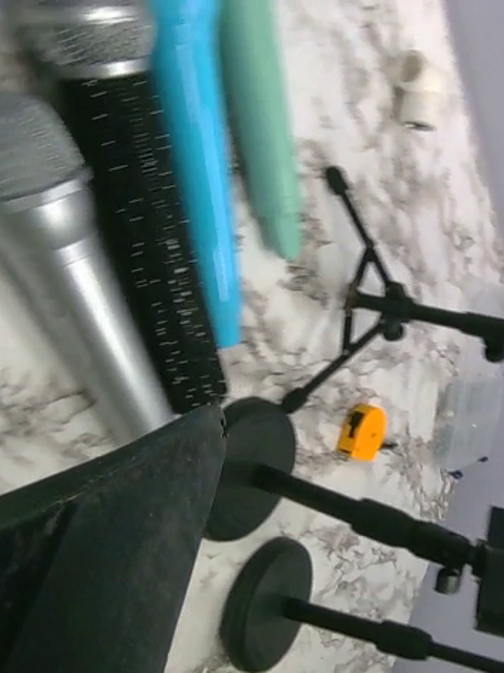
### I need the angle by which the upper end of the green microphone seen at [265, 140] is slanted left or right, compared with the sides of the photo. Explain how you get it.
Ends: upper [242, 0]; lower [284, 261]
Result: Left by 9°

